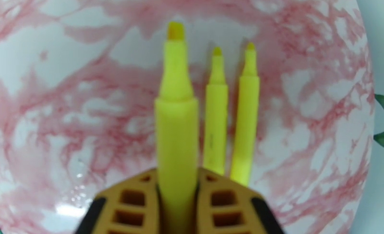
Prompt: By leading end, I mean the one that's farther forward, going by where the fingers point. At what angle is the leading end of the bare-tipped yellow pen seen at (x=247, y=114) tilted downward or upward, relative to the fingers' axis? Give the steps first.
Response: Ends: upper (x=250, y=42); lower (x=238, y=185)
Axis, lower to upper (right, down, forward): (0.07, -1.00, -0.07)
Fingers: (-0.05, -0.61, 0.79)
Result: 56° up

